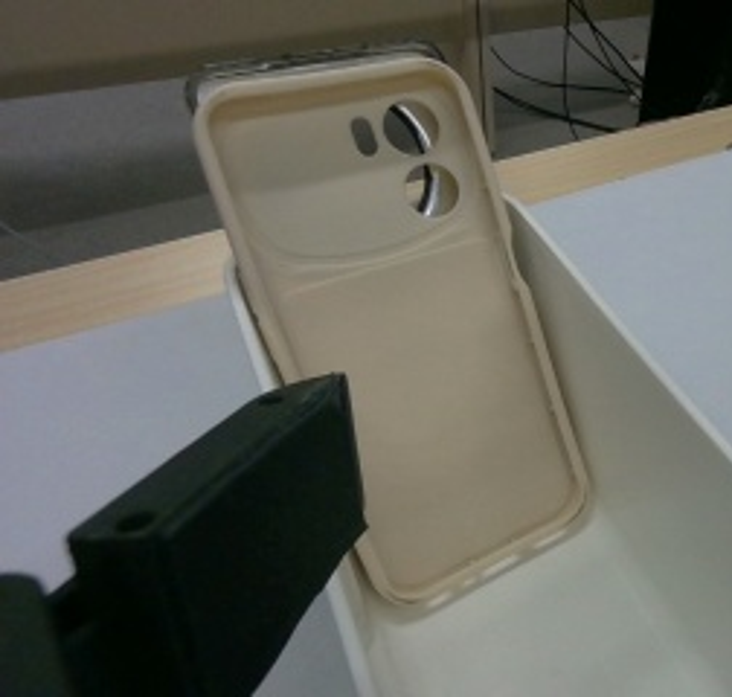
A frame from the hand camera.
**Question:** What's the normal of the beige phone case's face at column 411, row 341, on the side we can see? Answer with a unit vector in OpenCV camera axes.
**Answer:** (0.11, 0.05, -0.99)

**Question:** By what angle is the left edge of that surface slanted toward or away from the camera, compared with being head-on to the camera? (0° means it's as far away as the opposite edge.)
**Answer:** Toward the camera by 10°

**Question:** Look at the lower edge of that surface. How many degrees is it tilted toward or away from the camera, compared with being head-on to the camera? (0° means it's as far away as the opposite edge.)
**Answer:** Away from the camera by 2°

